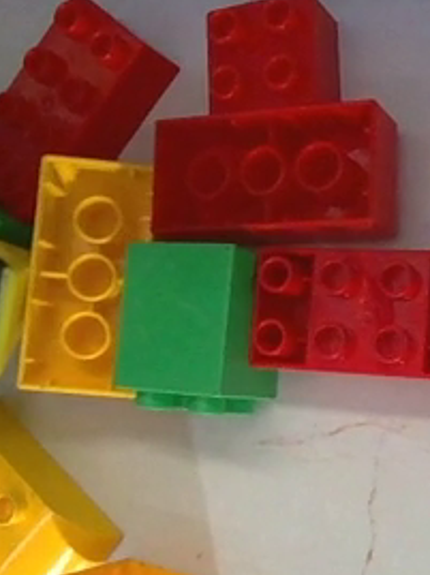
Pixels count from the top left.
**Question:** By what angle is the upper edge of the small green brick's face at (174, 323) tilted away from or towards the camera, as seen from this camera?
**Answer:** Away by 7 deg.

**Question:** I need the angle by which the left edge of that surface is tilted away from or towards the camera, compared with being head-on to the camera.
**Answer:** Away by 31 deg.

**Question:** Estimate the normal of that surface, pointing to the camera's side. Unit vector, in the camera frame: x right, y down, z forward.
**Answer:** (-0.48, -0.14, -0.87)

